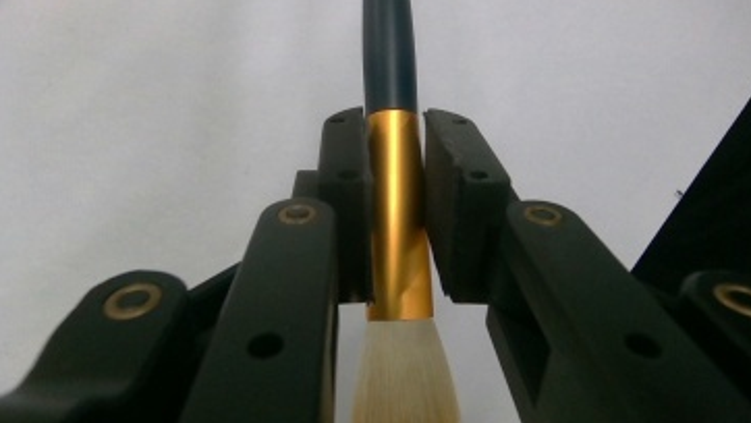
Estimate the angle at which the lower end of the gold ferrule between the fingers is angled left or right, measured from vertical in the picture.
3 deg right
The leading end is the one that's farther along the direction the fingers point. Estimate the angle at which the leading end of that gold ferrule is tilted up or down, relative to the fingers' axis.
59 deg up
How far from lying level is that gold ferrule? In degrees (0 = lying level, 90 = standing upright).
4 deg
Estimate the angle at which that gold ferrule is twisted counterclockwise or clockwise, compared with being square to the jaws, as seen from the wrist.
2 deg counterclockwise
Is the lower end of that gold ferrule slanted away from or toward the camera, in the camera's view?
toward the camera
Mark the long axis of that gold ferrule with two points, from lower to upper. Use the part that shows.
(404, 319) and (395, 110)
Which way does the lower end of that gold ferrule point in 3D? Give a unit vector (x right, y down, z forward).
x=0.03, y=0.98, z=-0.19
